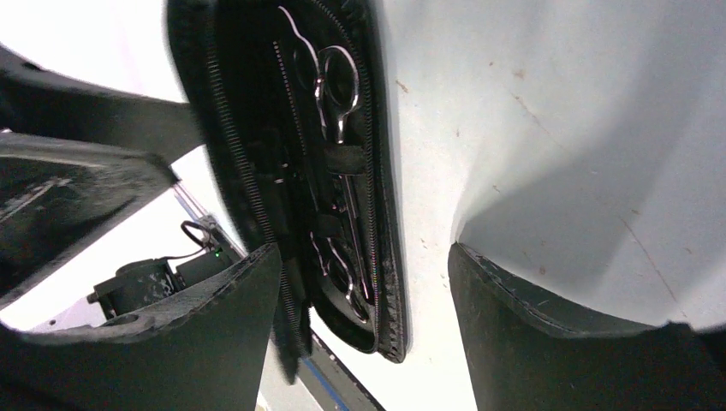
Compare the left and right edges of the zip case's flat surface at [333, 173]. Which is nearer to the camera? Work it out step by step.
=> Normal (right, down, forward): (-0.70, 0.40, -0.58)
Result: Right.
